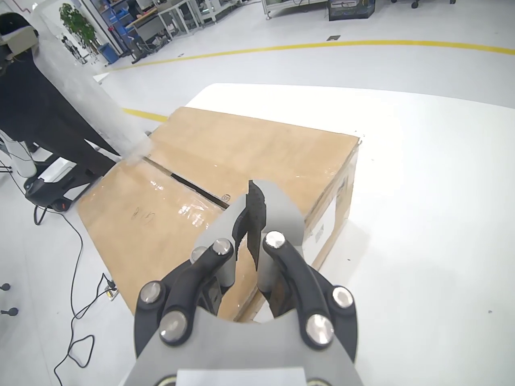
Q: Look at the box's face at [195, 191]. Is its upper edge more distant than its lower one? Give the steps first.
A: Normal (right, down, forward): x=-0.30, y=-0.54, z=-0.79
Result: Yes
